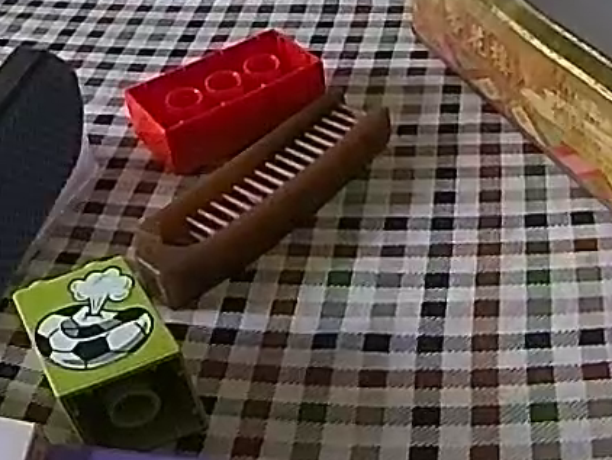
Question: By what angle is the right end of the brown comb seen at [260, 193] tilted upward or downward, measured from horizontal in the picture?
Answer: 37° upward

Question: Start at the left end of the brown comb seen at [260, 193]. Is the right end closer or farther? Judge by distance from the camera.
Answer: farther

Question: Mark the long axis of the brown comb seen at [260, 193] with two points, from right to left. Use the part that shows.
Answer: [378, 102] and [141, 281]

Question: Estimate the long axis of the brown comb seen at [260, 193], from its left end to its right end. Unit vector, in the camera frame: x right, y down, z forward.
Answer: x=0.65, y=-0.57, z=0.51

